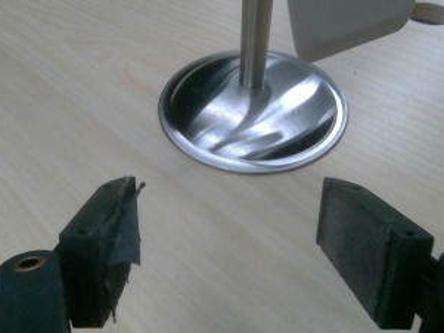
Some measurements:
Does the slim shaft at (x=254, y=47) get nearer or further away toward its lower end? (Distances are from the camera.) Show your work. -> Ends: lower (x=251, y=89); upper (x=257, y=0)
Axis, upper to lower (right, down, forward): (0.00, 0.65, 0.76)
Result: Further away.
